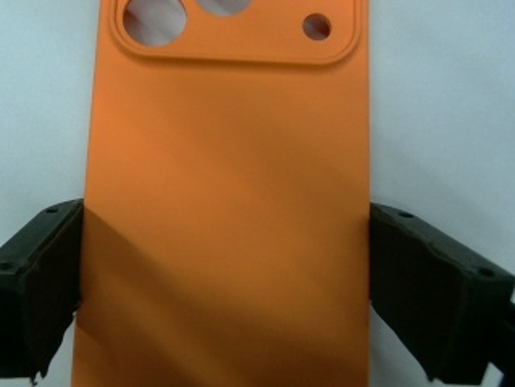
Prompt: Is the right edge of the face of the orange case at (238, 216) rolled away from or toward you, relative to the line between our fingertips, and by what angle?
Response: 2 deg toward

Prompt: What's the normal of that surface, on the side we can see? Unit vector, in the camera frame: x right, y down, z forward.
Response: [0.17, -0.07, -0.98]

